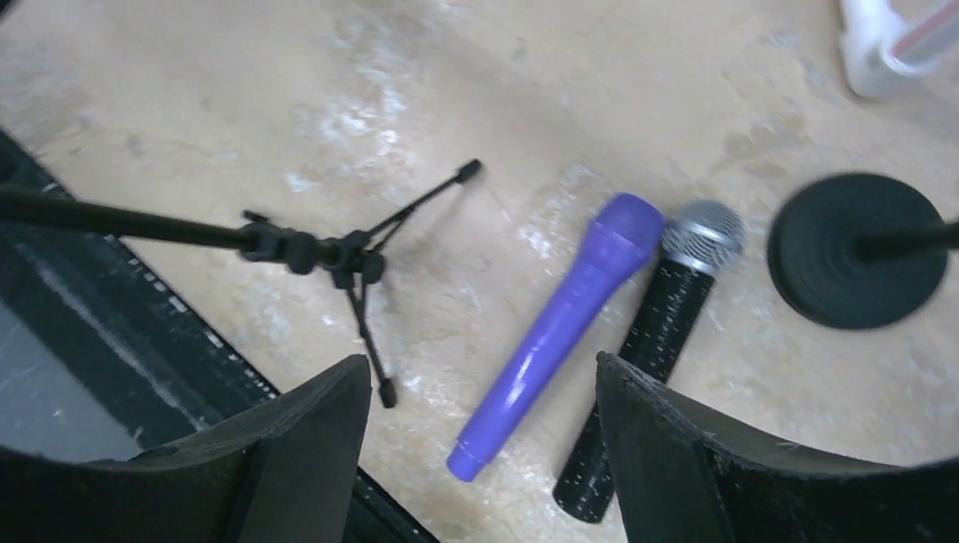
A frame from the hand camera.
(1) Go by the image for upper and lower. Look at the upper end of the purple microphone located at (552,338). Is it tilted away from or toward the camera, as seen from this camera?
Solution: Toward
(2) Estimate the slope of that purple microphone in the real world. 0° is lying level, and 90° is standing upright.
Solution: 6°
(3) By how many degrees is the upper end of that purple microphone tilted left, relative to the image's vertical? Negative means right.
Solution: -35
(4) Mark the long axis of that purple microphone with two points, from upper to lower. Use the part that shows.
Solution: (647,202) and (456,476)
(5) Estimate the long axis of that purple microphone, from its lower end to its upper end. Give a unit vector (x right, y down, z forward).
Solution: (0.54, -0.83, -0.14)
